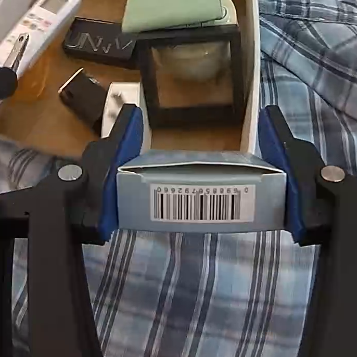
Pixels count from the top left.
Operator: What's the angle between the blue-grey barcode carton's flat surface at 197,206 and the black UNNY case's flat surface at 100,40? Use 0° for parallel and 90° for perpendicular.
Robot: 19°
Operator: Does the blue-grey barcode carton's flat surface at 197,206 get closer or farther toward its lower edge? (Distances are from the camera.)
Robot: Farther
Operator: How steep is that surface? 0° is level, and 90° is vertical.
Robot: 21°
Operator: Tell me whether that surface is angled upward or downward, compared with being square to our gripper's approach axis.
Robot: Upward
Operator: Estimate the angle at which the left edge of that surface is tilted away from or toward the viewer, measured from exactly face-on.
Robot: 3° away from the viewer
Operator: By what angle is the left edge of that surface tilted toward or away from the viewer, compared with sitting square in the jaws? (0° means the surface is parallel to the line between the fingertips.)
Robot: 3° away from the viewer
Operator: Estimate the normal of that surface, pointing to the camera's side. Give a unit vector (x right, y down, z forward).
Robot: (-0.10, 0.18, -0.98)
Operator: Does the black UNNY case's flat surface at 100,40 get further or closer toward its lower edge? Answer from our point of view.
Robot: Closer
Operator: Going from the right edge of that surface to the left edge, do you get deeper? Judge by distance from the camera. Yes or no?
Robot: Yes
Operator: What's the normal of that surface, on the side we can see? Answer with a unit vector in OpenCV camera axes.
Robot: (-0.12, -0.14, -0.98)
